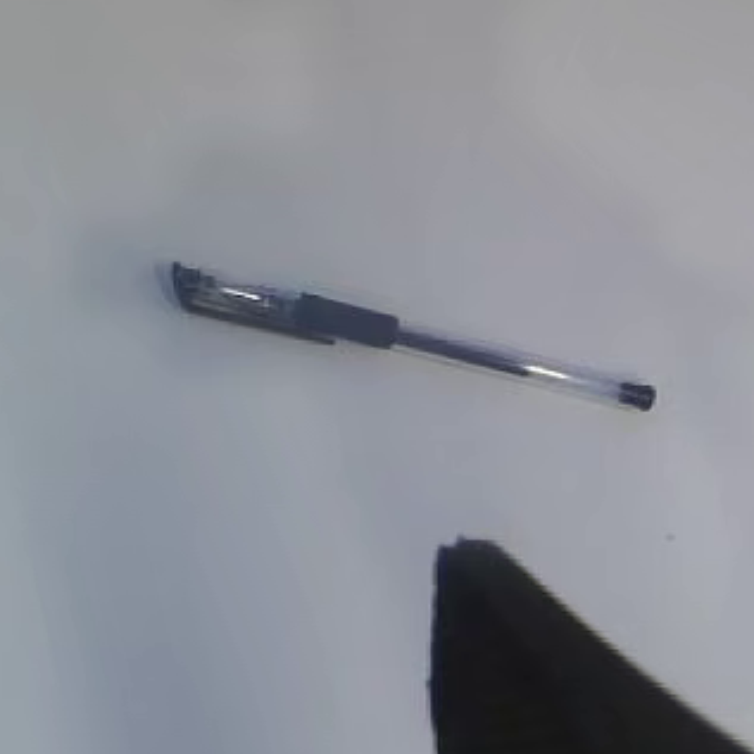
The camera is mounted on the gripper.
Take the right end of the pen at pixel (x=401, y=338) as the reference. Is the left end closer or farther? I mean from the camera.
closer
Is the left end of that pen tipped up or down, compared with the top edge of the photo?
up
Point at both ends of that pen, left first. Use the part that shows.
(x=168, y=284) and (x=656, y=397)
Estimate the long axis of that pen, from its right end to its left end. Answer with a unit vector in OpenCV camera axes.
x=-0.91, y=-0.20, z=-0.35
